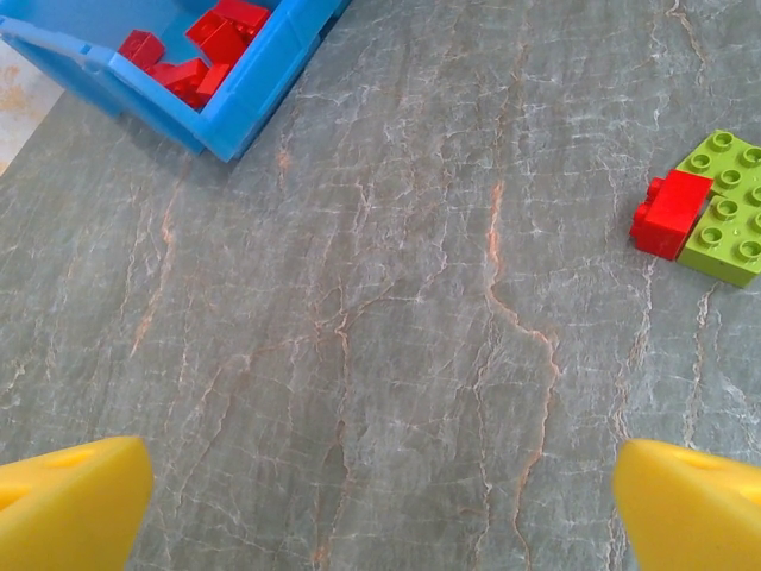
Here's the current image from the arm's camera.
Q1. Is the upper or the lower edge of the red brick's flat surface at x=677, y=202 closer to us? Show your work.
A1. Normal (right, down, forward): x=-0.35, y=-0.34, z=-0.87
Result: lower

